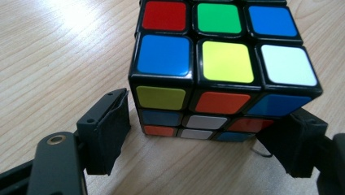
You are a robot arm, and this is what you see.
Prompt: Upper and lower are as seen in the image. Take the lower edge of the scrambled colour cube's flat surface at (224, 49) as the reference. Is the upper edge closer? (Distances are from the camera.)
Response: Nope.

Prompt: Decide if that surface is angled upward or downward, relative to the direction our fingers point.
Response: Upward.

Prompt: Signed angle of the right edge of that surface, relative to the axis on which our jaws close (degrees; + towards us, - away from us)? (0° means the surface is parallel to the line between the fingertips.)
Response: -3

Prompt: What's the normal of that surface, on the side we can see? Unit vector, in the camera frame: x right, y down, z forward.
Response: (0.04, -0.41, -0.91)

